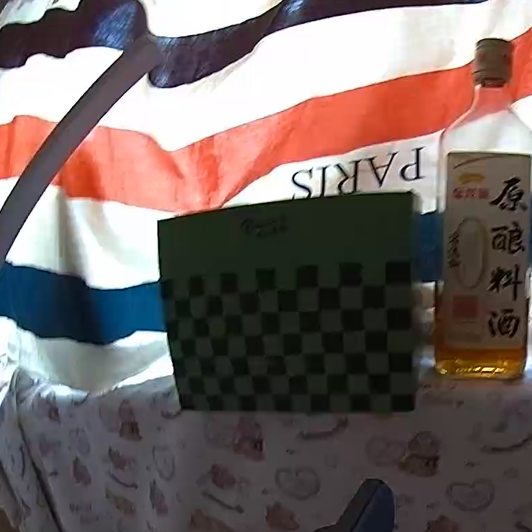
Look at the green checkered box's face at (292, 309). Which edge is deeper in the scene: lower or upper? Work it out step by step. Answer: Normal (right, down, forward): (-0.40, 0.13, -0.91)
Result: the lower edge
